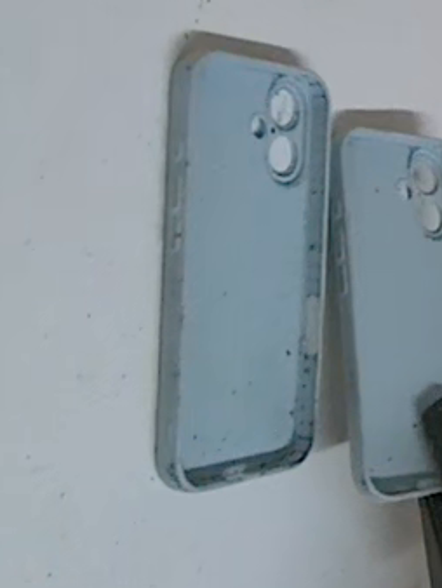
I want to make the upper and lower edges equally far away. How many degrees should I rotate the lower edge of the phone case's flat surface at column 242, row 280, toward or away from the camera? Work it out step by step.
Normal (right, down, forward): (0.74, 0.03, -0.67)
Result: Turn it 2 degrees toward the camera.
